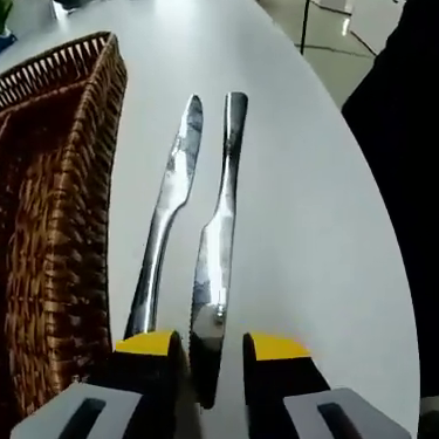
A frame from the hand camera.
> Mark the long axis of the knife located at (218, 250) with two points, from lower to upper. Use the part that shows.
(196, 406) and (237, 92)
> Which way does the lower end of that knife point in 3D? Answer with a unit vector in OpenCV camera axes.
x=-0.12, y=0.91, z=-0.39
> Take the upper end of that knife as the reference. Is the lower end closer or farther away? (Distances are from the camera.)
closer
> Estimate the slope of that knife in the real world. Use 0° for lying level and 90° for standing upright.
0 degrees
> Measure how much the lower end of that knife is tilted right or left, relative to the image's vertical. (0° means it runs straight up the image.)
8 degrees left
